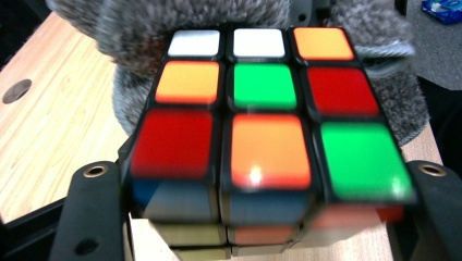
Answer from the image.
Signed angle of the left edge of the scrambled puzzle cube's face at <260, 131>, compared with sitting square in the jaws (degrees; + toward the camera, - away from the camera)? -2
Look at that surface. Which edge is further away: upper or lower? the upper edge
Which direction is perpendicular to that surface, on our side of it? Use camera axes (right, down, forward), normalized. (-0.04, -0.50, -0.87)
